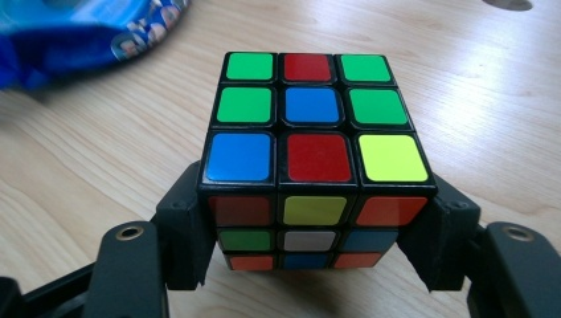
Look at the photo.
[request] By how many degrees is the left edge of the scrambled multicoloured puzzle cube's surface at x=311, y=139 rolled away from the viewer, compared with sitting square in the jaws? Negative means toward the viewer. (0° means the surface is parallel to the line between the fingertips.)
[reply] -1
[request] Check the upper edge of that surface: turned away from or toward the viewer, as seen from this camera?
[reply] away from the viewer
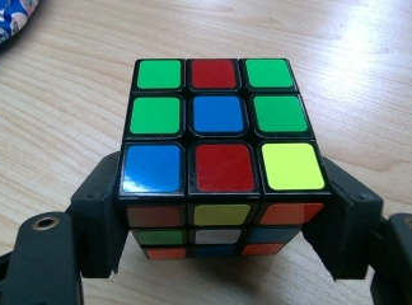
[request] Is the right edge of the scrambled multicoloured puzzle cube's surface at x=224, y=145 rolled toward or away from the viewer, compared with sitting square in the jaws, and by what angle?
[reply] 0 deg
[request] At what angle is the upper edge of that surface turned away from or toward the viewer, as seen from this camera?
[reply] 32 deg away from the viewer
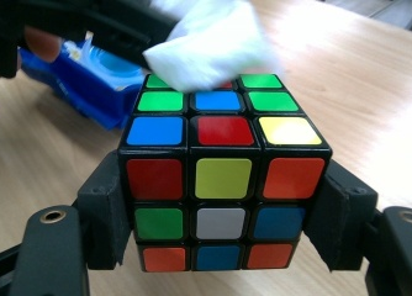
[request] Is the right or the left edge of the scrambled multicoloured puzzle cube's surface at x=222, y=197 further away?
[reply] the right edge
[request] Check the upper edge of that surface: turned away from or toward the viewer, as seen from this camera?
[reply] toward the viewer
